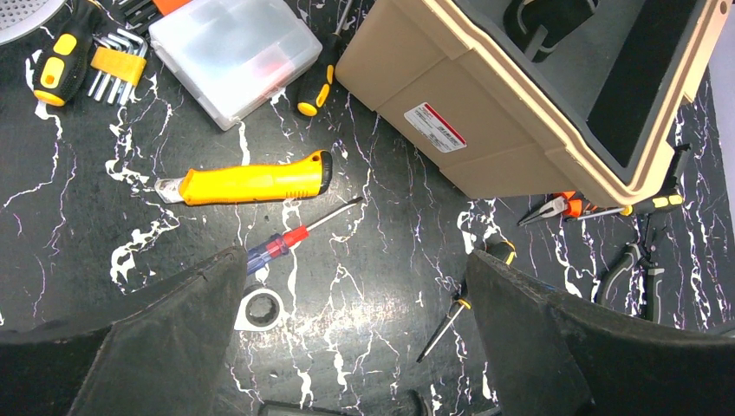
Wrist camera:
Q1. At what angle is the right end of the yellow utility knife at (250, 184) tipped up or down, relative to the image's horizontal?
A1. Up by 6°

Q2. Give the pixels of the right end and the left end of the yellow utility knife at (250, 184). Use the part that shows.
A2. (334, 176) and (155, 194)

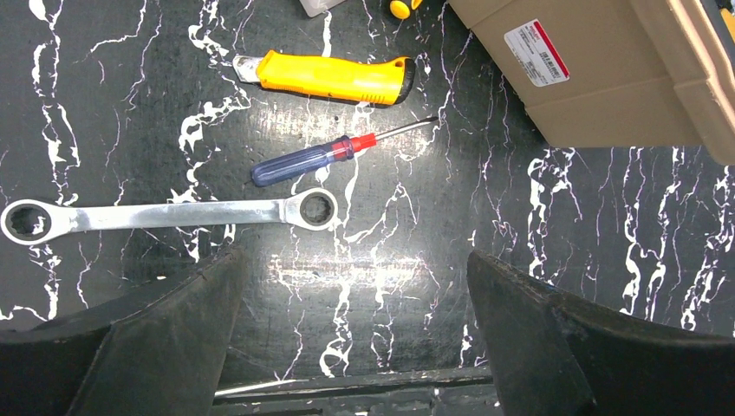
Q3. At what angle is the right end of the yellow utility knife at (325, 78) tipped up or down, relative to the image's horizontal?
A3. Down by 7°

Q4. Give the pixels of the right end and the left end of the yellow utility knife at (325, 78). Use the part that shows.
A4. (413, 89) and (233, 67)

